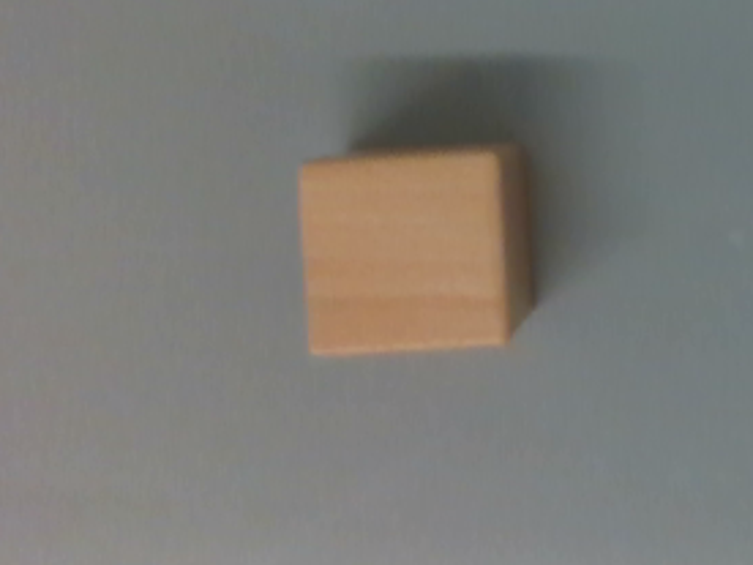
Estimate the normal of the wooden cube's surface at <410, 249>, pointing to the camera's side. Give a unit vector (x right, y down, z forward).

(-0.24, 0.13, -0.96)

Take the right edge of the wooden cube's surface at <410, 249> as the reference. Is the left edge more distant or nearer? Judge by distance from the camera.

more distant

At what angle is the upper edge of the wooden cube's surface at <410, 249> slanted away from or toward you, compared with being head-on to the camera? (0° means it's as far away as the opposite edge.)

toward me by 7 deg

